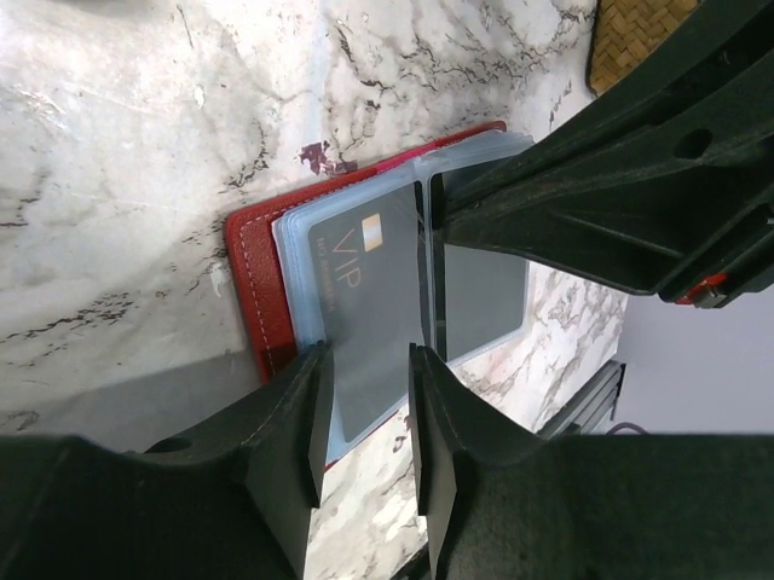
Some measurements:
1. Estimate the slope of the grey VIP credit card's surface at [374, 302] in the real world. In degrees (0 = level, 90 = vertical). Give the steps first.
Normal (right, down, forward): x=0.74, y=0.22, z=-0.63
Up: x=0.79, y=0.22, z=-0.58
Result: 4 deg.
